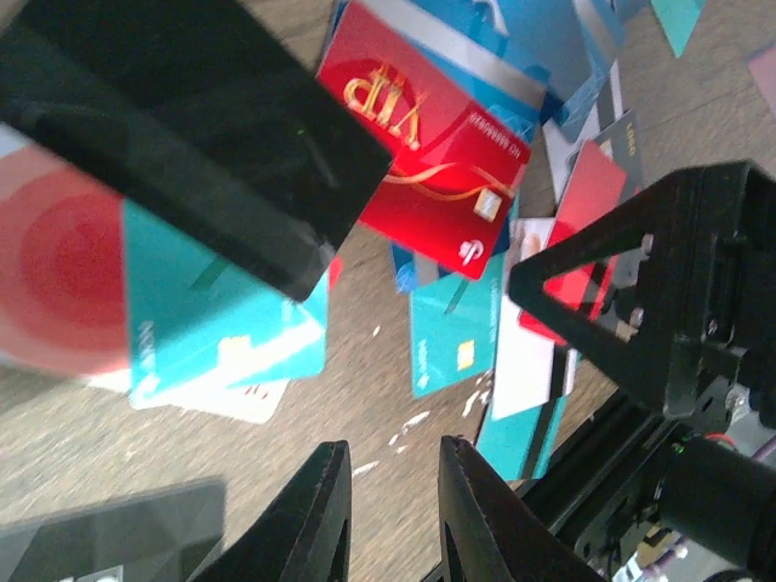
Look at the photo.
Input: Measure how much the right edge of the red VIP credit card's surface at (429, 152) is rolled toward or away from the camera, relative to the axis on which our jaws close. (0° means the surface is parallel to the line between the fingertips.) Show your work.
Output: Normal (right, down, forward): (0.55, 0.21, -0.80)
Line between the fingertips: (1.00, -0.01, -0.02)
Result: 34° away
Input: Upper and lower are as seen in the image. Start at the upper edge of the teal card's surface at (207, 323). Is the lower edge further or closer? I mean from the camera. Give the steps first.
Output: Normal (right, down, forward): (0.56, 0.22, -0.80)
Result: further
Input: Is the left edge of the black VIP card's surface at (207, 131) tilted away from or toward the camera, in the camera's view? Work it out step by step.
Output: Normal (right, down, forward): (0.55, 0.21, -0.81)
Result: toward
